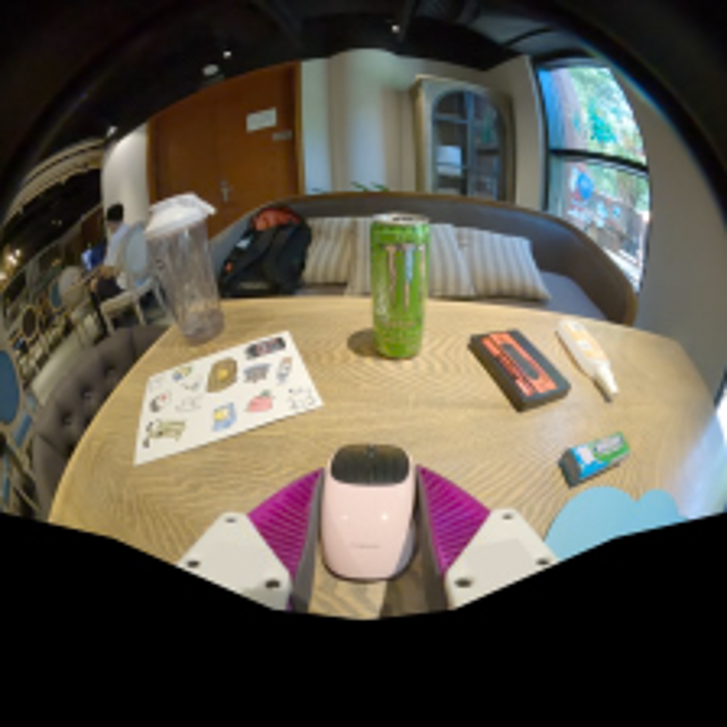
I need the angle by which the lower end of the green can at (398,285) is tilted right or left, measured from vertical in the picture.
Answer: 1 deg right
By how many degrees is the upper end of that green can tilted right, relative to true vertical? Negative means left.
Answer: -2
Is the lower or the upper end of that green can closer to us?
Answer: upper
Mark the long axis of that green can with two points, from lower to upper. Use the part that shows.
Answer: (398,355) and (396,215)
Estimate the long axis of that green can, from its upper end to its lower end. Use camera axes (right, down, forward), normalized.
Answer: [0.07, 0.81, 0.59]
